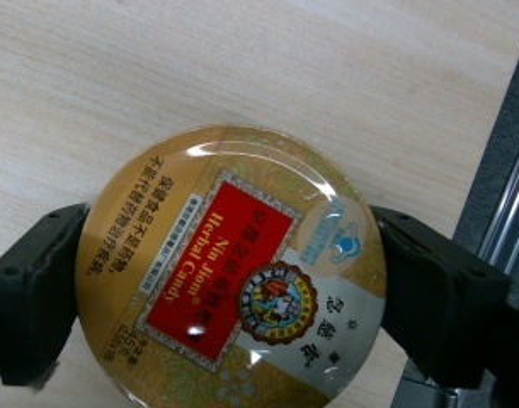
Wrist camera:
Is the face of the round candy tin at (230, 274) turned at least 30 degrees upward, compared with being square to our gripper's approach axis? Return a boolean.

false

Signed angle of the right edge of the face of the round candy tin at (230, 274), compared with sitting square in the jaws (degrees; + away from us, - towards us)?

1

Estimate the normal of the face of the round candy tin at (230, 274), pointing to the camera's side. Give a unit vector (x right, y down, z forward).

(0.20, -0.01, -0.98)

